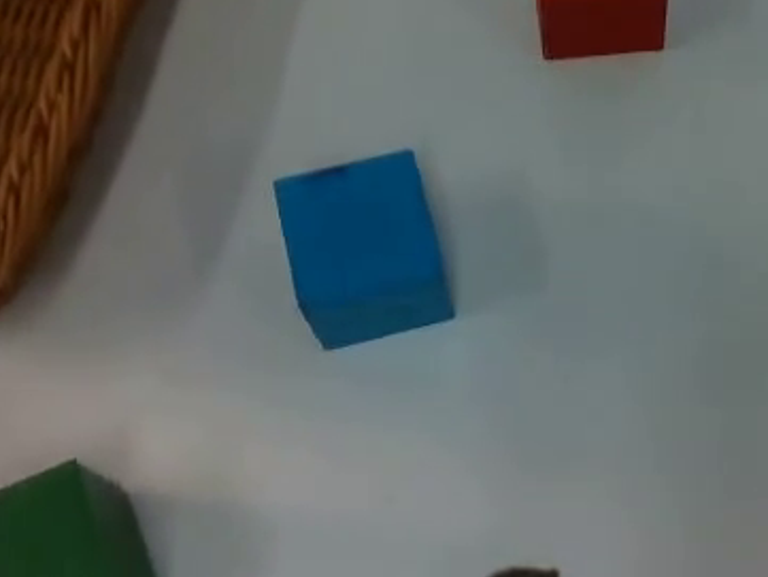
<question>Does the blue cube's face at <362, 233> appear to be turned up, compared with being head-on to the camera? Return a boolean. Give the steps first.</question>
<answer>Normal (right, down, forward): (-0.15, -0.35, -0.92)
Result: true</answer>
